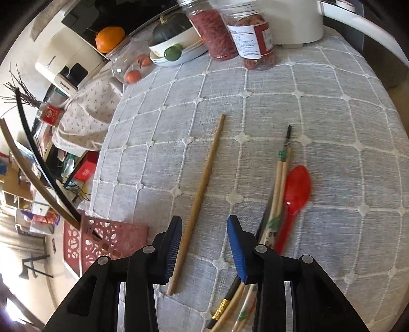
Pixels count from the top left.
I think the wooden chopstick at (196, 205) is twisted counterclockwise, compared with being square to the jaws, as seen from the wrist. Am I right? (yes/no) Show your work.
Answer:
Ends: upper (224, 114); lower (169, 295)
Axis, lower to upper (right, down, forward): [0.29, -0.93, 0.23]
Fingers: [0.01, -0.17, 0.99]
Result: No.
